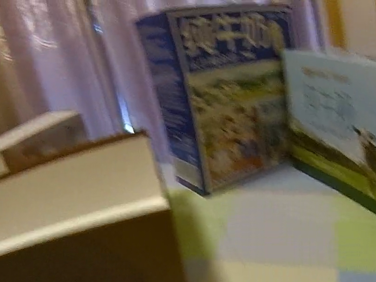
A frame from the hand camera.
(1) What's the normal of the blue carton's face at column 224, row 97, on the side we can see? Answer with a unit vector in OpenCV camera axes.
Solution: x=0.52, y=0.20, z=-0.83
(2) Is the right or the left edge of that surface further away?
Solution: right
